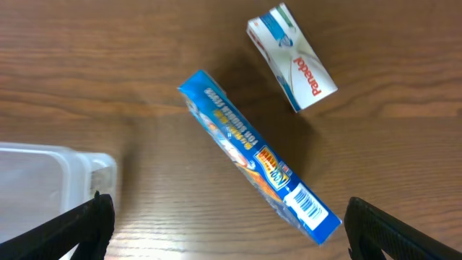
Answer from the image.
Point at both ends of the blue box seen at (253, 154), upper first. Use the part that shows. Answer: (189, 79) and (325, 240)
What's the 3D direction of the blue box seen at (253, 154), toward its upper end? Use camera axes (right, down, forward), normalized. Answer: (-0.64, -0.76, 0.00)
